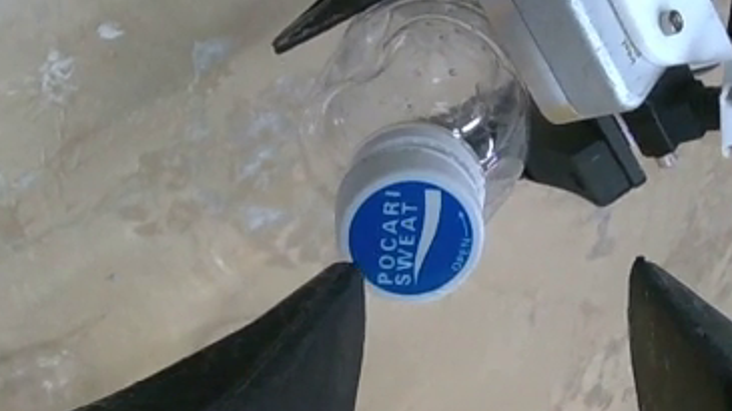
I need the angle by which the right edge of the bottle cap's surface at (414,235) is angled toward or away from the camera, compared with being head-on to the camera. 3 degrees toward.
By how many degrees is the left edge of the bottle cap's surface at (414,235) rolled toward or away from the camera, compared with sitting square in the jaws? 4 degrees toward.
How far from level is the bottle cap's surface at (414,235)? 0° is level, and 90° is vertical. 38 degrees.
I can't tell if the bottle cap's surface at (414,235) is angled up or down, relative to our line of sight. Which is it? Down.
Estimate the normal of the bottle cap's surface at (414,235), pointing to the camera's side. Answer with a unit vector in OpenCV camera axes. (-0.10, 0.18, -0.98)
